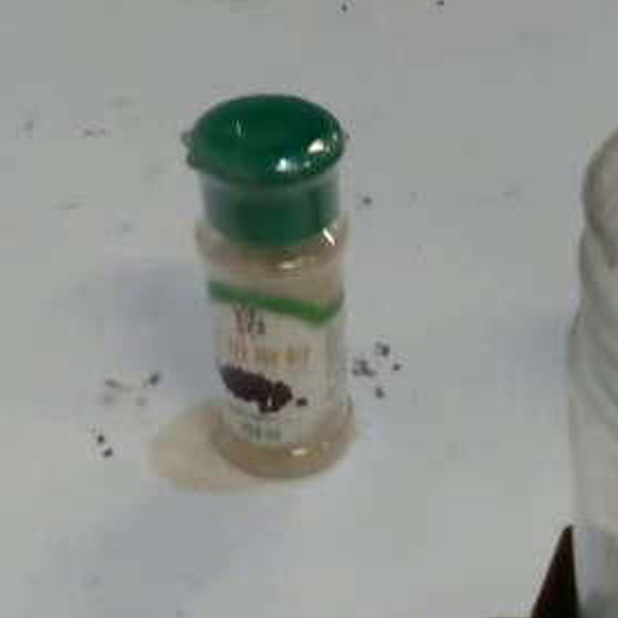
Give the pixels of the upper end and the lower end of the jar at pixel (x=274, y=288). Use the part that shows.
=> (x=265, y=96) and (x=282, y=476)
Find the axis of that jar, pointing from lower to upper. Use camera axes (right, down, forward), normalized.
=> [-0.02, -0.80, -0.60]
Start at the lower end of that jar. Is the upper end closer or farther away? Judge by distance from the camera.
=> closer
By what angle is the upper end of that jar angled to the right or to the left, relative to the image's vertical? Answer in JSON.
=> {"direction": "left", "degrees": 3}
